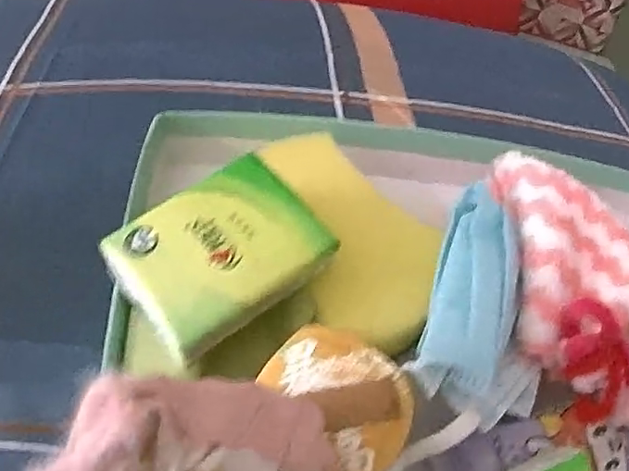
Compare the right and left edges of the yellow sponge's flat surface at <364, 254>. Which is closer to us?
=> The left edge
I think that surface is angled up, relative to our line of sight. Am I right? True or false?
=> True
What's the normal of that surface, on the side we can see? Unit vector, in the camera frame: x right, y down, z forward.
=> [0.16, -0.63, -0.76]
